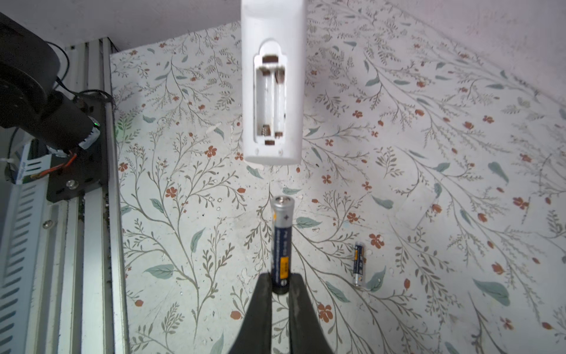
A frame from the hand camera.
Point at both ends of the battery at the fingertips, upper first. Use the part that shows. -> (284, 195) and (278, 294)
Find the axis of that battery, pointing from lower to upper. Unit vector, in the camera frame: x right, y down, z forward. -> (0.06, -0.98, -0.18)
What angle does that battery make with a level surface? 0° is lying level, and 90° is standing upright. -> 40 degrees
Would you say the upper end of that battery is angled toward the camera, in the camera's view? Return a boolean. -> True
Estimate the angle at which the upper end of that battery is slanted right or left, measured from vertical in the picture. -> Right by 3 degrees
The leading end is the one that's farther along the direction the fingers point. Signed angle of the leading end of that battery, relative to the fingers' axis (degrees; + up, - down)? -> 73
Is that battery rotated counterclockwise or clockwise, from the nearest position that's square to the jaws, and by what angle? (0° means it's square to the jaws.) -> Clockwise by 3 degrees
